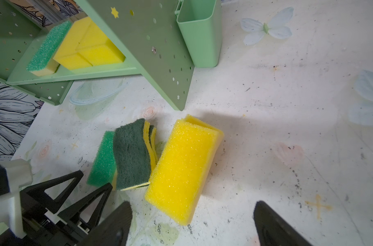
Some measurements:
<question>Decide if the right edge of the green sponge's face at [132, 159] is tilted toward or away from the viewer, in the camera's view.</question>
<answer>Toward</answer>
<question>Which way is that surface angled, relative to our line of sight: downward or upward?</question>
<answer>Up</answer>
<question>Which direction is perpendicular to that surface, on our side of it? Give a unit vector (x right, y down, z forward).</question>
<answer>(-0.35, -0.39, -0.85)</answer>
